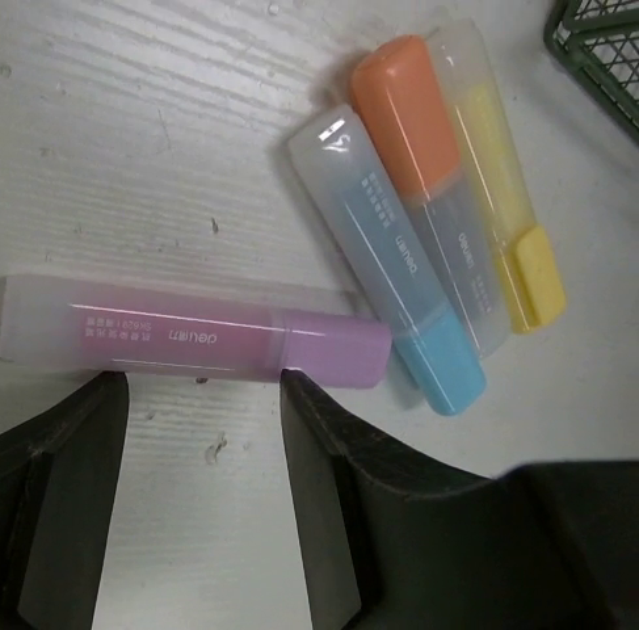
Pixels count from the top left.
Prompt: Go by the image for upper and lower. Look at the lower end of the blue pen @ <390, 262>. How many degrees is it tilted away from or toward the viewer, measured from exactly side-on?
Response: Away by 30°

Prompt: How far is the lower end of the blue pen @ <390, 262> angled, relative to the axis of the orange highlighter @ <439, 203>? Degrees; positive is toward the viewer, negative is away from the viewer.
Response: 5

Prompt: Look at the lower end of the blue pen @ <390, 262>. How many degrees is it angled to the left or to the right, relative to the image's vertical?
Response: Right by 28°

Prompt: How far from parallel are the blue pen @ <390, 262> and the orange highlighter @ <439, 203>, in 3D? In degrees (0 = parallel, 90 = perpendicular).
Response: 6°

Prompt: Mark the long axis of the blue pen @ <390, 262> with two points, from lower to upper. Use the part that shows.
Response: <469, 409> and <313, 120>

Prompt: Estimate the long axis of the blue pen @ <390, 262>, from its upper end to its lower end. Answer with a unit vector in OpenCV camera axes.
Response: [0.47, 0.75, 0.47]

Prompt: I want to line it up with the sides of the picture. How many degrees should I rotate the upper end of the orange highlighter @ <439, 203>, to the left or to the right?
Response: Turn it right by 21°

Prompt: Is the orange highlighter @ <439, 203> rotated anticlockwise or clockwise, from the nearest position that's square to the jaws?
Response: Anticlockwise

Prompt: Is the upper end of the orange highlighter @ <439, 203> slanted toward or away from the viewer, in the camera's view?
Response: Toward

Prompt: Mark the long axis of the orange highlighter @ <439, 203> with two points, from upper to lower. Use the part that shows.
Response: <378, 48> and <498, 353>

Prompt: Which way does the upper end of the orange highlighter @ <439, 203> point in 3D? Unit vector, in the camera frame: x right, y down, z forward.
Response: [-0.43, -0.72, -0.55]

